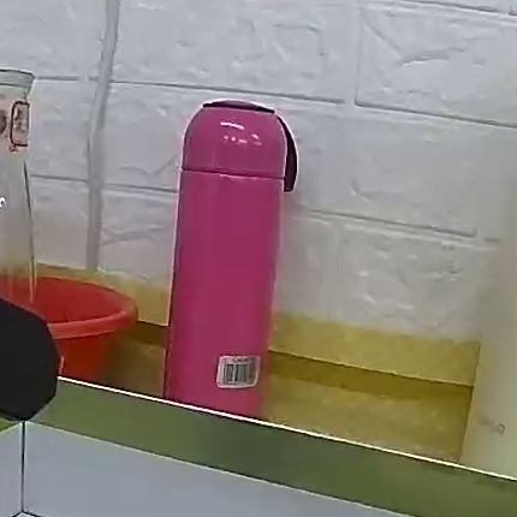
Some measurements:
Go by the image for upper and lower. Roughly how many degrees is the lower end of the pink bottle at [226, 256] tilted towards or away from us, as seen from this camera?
away by 5°
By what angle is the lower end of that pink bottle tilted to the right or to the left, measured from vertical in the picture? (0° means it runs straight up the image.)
left by 7°
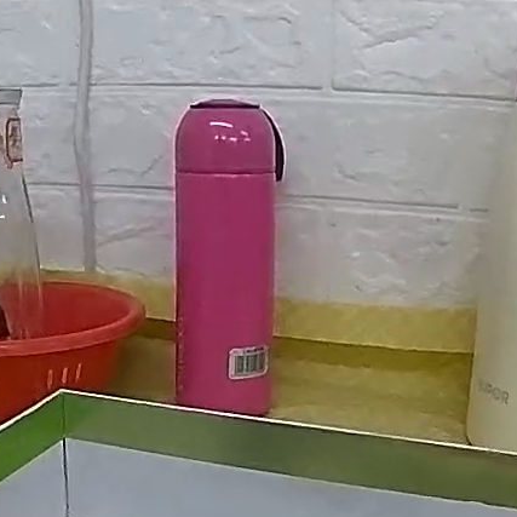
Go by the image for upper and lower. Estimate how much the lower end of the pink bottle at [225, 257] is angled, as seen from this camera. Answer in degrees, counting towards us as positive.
-8
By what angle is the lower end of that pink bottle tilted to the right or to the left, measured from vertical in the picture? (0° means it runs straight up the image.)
left by 1°
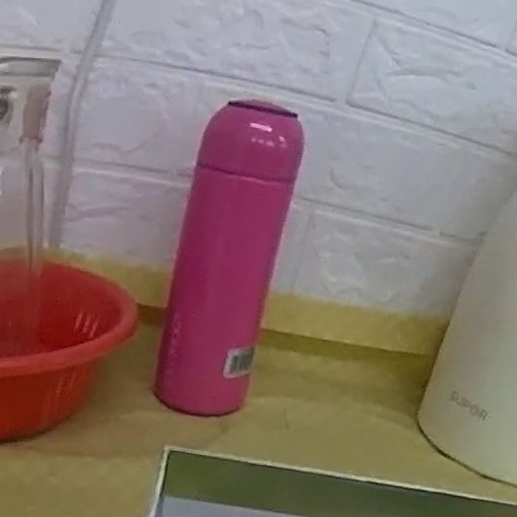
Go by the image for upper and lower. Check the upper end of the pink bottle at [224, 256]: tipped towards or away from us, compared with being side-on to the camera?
towards
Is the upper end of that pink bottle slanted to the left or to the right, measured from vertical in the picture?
right
